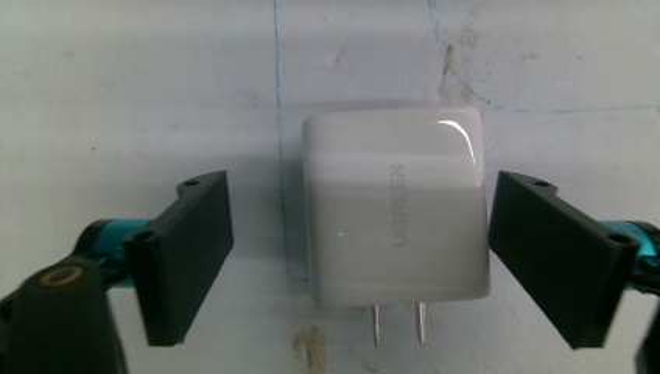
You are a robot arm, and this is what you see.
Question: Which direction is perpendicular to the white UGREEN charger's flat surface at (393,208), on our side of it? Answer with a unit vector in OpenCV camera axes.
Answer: x=-0.05, y=-0.03, z=-1.00

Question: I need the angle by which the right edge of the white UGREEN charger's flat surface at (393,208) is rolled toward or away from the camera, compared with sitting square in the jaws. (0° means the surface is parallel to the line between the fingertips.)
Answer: Toward by 3 degrees.

